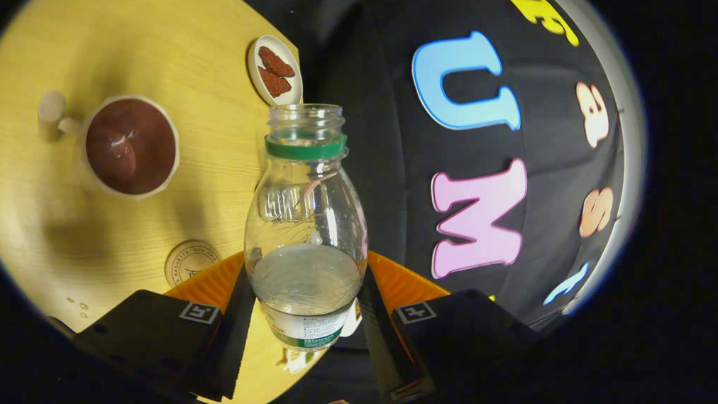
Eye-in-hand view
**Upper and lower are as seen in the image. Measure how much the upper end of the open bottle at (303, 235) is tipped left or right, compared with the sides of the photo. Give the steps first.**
Ends: upper (308, 104); lower (299, 361)
Result: 2 degrees right

